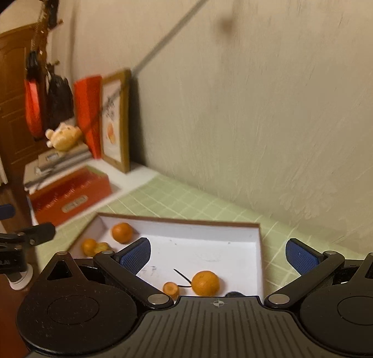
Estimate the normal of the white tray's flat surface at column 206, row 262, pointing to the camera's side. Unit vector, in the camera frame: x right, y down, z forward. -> x=-0.10, y=-0.88, z=-0.47
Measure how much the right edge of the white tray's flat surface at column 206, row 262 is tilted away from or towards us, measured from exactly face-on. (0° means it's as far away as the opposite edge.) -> towards by 5 degrees
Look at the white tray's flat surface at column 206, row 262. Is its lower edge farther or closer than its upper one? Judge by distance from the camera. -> closer
